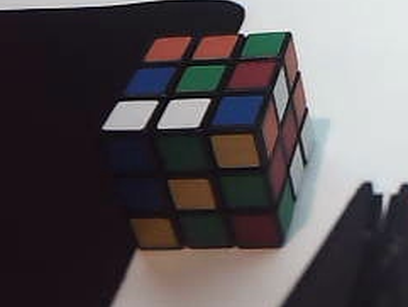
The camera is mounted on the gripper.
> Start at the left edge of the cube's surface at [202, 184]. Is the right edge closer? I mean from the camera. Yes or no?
yes
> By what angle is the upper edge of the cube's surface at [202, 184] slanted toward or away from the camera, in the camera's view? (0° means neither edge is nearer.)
47° toward the camera
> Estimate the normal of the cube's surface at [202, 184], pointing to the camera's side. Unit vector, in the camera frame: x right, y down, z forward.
(-0.25, 0.69, -0.68)
